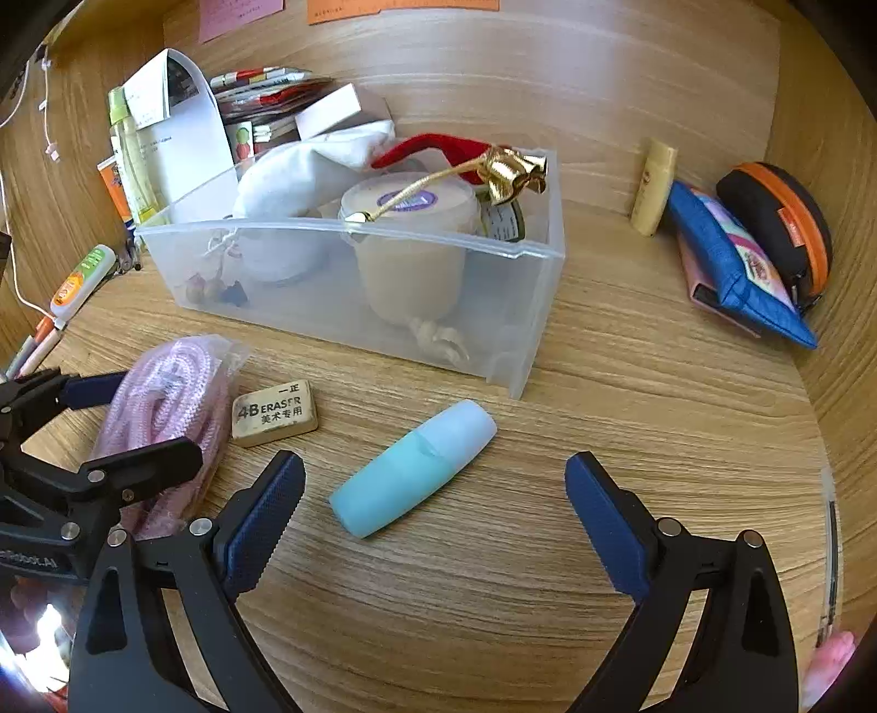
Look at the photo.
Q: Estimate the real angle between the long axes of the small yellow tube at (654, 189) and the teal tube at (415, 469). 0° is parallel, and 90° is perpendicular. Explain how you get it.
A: Ends: lower (640, 234); upper (666, 143)
Axis, upper to lower (right, down, forward): [0.01, 0.65, 0.76]
Other ends: right (485, 409); left (342, 526)
Other axis, left to right: [0.73, -0.53, 0.43]
Result: 90 degrees
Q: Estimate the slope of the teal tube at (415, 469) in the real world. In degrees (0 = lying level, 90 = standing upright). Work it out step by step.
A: Ends: left (342, 526); right (485, 409)
Axis, right to left (right, down, forward): [-0.73, 0.53, -0.43]
Up: [0.01, -0.67, -0.74]
Result: 2 degrees
